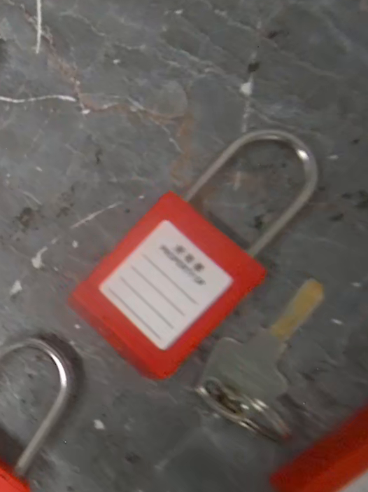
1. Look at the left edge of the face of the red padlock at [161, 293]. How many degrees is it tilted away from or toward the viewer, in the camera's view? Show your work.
Normal (right, down, forward): (0.29, -0.21, -0.93)
Result: toward by 15°
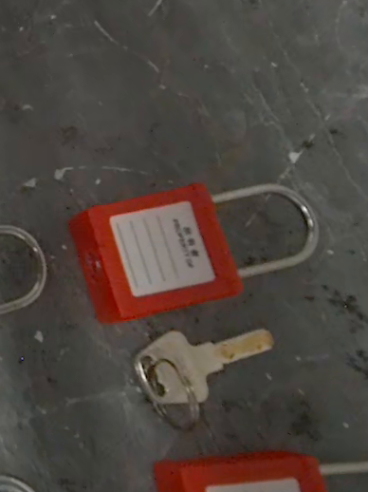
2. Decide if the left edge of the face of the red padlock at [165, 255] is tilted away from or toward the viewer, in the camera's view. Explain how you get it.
Normal (right, down, forward): (0.48, -0.18, -0.86)
Result: toward
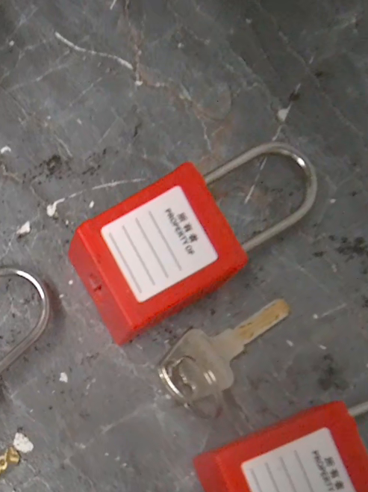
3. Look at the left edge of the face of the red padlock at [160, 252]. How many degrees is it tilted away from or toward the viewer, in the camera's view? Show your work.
Normal (right, down, forward): (0.32, -0.39, -0.86)
Result: toward by 18°
